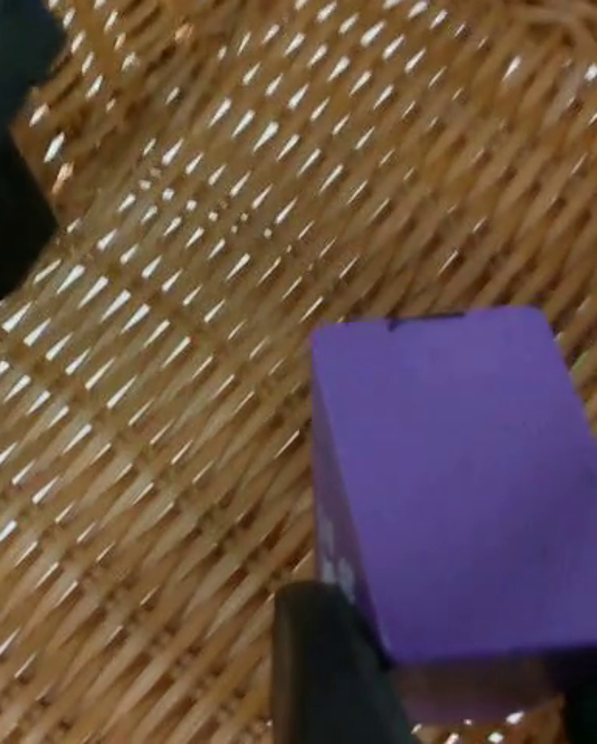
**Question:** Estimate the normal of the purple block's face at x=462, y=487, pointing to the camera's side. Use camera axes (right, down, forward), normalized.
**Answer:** [0.10, -0.54, -0.84]

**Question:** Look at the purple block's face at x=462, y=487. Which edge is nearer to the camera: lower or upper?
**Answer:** Lower

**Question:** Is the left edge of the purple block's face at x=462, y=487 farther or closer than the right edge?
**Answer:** Closer

